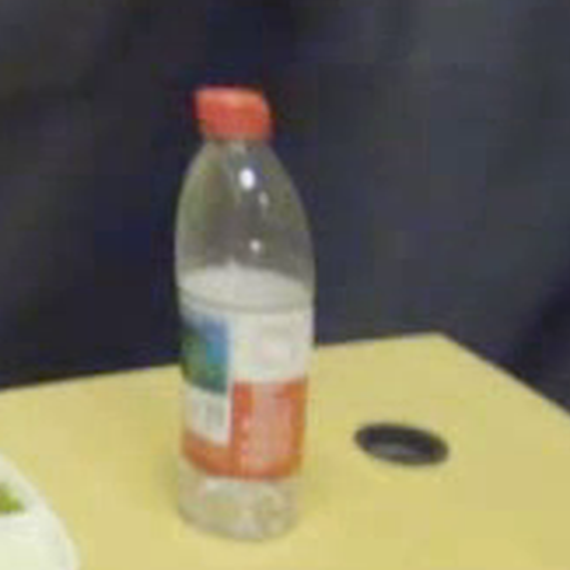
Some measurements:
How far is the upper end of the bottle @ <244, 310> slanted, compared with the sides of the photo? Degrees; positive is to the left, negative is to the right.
1
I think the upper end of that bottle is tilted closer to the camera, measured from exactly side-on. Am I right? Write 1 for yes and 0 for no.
1
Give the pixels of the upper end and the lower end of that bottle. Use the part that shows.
<227, 87> and <234, 536>
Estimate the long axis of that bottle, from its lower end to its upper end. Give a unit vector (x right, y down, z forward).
x=0.05, y=-0.99, z=-0.11
